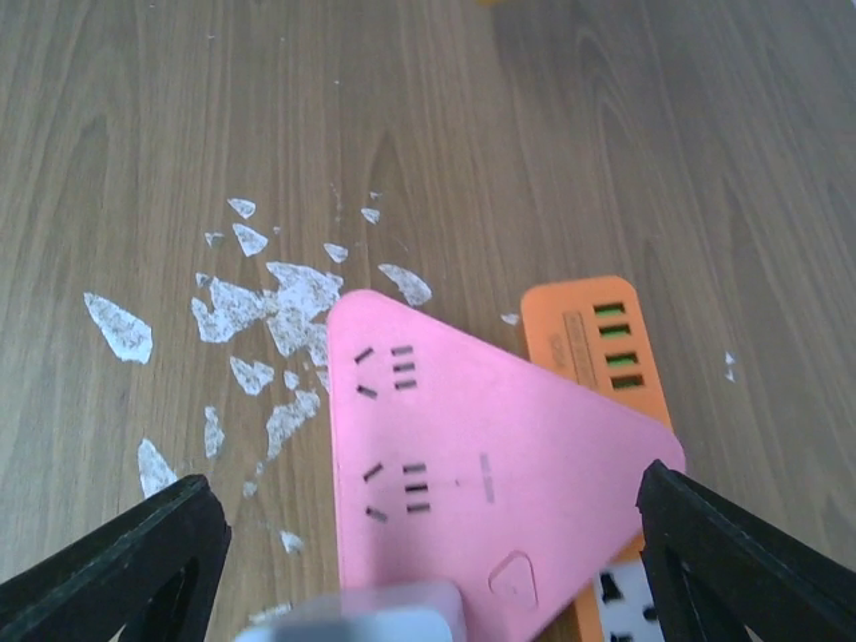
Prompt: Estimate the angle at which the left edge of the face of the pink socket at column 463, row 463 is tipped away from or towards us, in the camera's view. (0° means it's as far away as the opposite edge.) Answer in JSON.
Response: {"direction": "away", "degrees": 1}

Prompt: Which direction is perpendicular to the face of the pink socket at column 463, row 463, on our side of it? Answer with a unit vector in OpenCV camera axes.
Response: x=-0.09, y=-0.34, z=-0.94

